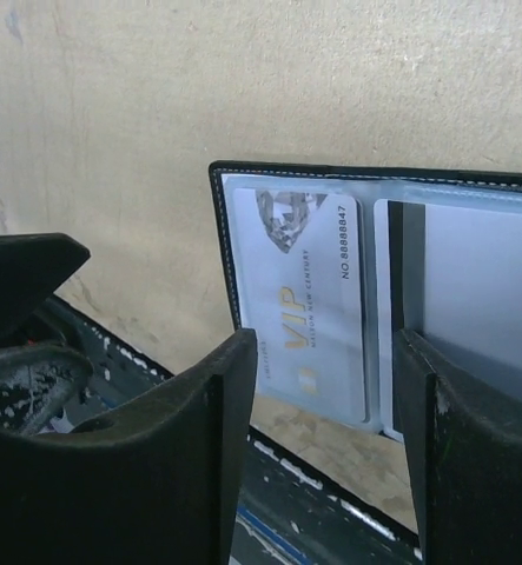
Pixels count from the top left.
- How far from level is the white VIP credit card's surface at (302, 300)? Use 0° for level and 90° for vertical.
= 3 deg.
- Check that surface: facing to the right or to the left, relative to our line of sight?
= To the left.
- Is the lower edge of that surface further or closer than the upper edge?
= Further.
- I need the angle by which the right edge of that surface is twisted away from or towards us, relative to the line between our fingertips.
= Towards us by 33 deg.
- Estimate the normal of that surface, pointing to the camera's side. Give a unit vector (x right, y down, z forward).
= [-0.66, 0.35, -0.67]
